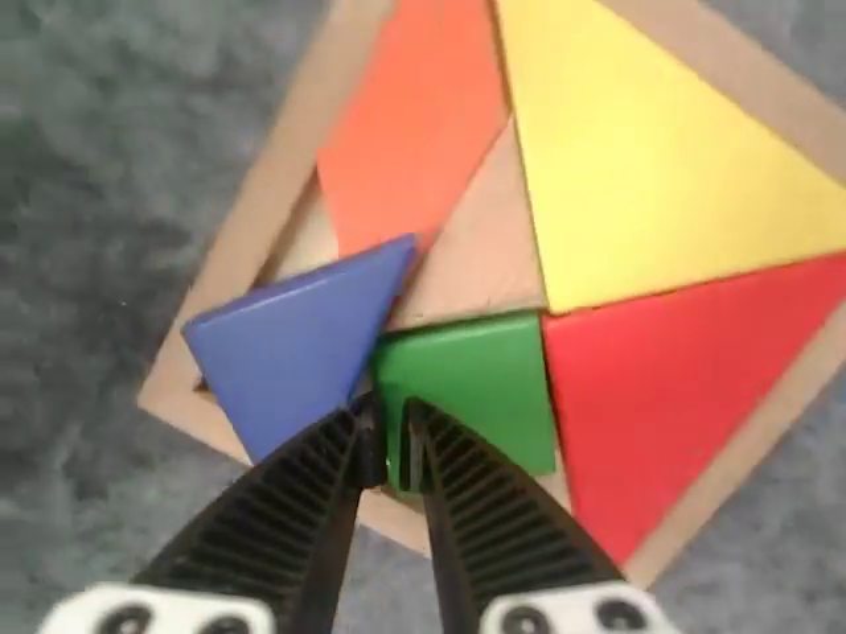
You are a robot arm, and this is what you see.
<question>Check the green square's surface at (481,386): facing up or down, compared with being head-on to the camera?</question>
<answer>down</answer>
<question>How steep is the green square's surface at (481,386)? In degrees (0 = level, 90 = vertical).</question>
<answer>3°</answer>
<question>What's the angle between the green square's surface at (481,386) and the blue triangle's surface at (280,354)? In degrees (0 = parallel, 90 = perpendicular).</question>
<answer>5°</answer>
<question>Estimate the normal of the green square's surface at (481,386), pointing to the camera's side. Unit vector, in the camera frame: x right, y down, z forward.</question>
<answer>x=-0.04, y=0.31, z=-0.95</answer>
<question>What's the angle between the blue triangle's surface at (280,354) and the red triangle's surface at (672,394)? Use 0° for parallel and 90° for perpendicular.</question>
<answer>2°</answer>
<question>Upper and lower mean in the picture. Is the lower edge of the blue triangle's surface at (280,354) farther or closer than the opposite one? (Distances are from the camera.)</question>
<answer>farther</answer>
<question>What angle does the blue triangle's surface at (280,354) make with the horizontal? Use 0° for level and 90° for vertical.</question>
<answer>6°</answer>
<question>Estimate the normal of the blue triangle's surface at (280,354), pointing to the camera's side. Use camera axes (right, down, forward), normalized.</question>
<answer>x=0.05, y=0.28, z=-0.96</answer>
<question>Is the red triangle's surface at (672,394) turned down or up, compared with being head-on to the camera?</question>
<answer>down</answer>
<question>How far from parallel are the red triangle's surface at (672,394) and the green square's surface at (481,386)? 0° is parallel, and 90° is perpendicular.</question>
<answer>3°</answer>
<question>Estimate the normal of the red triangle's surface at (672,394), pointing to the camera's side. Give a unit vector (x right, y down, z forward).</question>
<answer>x=0.01, y=0.30, z=-0.95</answer>
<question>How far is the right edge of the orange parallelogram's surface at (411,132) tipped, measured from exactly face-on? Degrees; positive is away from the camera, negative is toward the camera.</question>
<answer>-1</answer>
